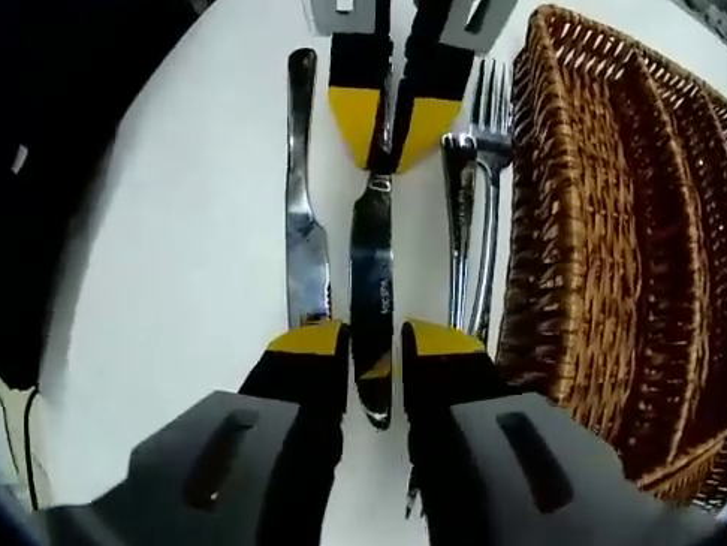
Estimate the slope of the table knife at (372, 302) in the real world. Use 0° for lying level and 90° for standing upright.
1 degree
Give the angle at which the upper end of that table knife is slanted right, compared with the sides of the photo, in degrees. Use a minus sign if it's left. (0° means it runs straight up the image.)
-1
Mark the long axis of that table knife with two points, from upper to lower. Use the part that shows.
(370, 174) and (373, 428)
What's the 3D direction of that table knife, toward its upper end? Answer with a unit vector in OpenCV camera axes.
(0.00, -0.98, 0.19)
